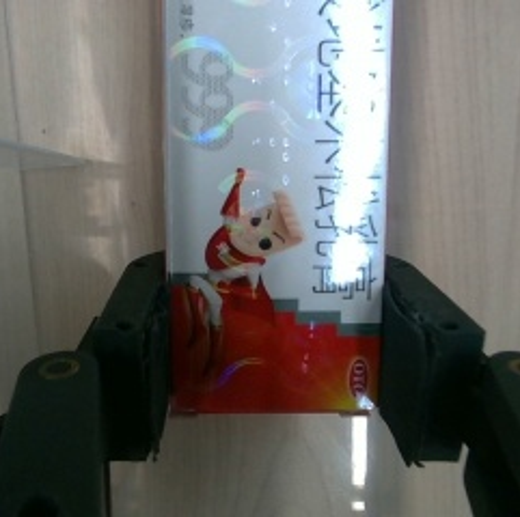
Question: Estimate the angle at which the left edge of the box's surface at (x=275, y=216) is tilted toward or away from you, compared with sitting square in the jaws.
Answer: 3 degrees away

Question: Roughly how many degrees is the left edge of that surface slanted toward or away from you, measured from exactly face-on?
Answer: 4 degrees toward

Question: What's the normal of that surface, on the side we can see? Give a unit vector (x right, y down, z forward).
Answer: [0.03, 0.15, -0.99]

